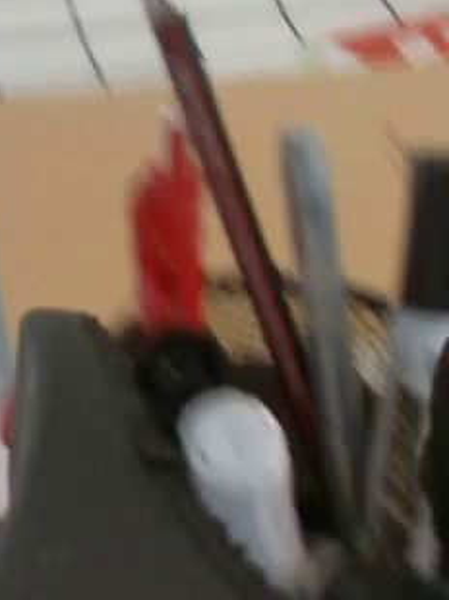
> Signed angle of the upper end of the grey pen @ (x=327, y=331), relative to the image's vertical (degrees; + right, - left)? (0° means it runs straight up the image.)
-7
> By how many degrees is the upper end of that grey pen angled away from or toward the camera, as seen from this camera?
Toward the camera by 11 deg
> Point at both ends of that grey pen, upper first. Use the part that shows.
(x=303, y=127) and (x=352, y=548)
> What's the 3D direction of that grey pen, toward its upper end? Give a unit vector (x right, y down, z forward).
(-0.09, -0.98, -0.17)
